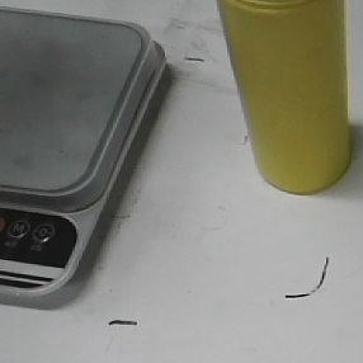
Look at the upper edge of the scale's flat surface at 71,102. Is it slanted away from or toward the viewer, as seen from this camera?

Away

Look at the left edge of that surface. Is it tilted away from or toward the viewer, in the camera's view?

Away

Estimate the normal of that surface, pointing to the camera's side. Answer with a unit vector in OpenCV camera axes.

x=-0.20, y=-0.58, z=-0.79

